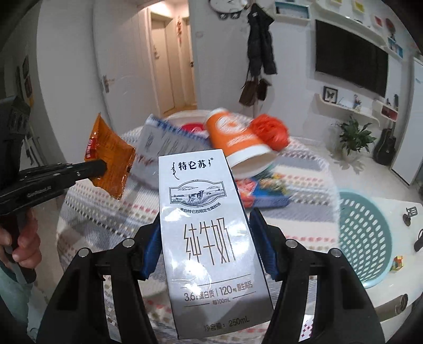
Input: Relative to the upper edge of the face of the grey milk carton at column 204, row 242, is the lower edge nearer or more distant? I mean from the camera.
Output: Nearer.
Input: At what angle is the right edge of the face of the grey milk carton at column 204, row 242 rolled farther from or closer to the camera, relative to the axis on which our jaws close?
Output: 0°.
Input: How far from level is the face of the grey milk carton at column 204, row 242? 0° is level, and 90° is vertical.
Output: 10°.
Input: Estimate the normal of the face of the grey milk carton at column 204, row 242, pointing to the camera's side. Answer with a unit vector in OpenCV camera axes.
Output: (0.01, -0.64, -0.77)
